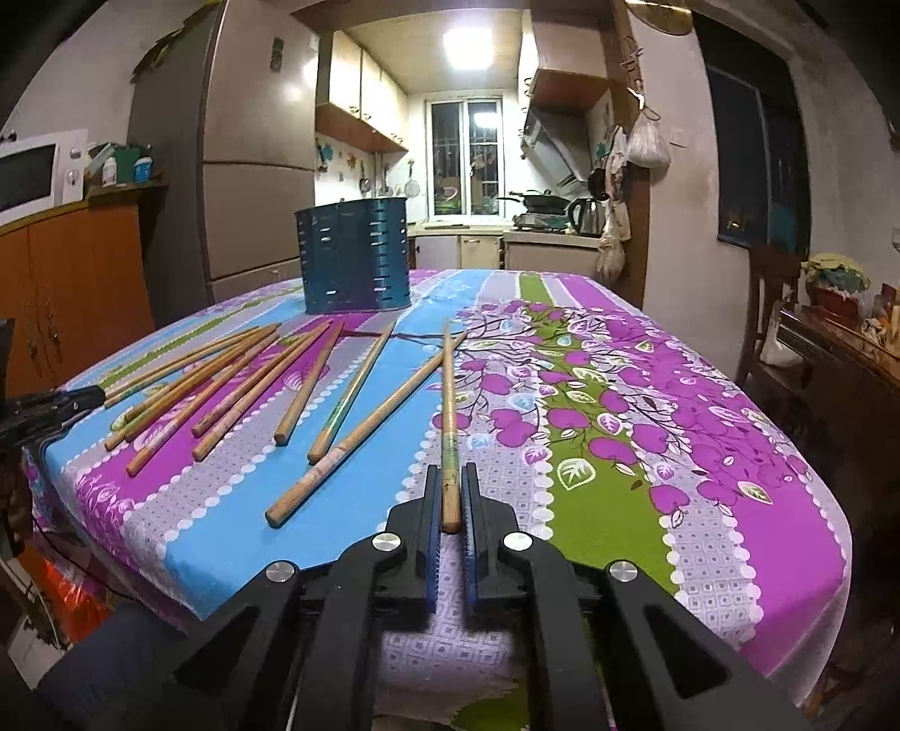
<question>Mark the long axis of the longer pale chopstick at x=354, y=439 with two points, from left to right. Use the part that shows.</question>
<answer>x=268, y=524 and x=443, y=355</answer>
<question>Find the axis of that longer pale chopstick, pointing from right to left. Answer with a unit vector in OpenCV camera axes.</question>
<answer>[-0.35, 0.36, -0.86]</answer>
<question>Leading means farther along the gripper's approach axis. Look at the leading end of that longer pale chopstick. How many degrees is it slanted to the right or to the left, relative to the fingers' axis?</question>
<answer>21° right</answer>
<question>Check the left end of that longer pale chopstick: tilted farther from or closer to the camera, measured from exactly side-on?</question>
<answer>closer</answer>
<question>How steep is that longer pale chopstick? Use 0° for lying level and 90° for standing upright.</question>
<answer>0°</answer>
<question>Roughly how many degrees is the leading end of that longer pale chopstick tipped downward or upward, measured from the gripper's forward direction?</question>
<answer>11° up</answer>
